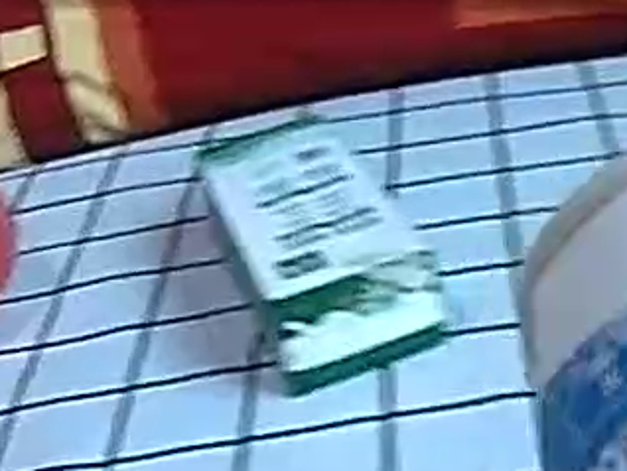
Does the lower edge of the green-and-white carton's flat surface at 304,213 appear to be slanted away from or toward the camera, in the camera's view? Toward the camera.
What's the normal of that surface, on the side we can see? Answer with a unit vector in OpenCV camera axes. [-0.19, -0.86, -0.47]
